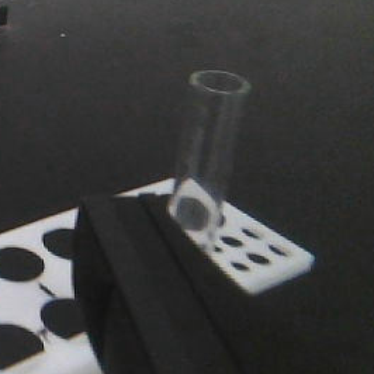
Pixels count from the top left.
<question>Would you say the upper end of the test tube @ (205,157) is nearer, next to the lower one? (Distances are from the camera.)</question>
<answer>Yes.</answer>
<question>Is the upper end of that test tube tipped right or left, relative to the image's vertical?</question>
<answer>Right.</answer>
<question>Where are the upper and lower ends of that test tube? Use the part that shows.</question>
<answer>(220,70) and (190,246)</answer>
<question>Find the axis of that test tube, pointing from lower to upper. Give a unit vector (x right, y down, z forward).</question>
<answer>[0.13, -0.74, -0.67]</answer>
